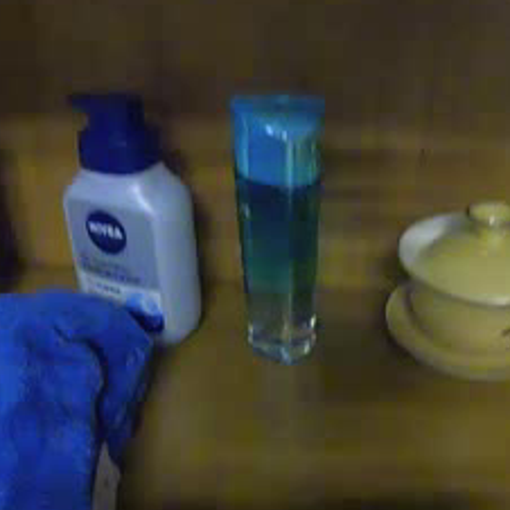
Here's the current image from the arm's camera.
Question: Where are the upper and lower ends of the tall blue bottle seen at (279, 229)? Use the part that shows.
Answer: (274, 94) and (287, 364)

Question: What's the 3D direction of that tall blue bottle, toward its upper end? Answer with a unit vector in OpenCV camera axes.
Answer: [-0.06, -0.88, -0.48]

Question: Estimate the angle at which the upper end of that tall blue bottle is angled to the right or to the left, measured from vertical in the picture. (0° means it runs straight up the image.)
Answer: Left by 3 deg

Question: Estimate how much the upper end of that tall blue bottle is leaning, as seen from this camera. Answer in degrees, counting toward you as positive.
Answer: 28

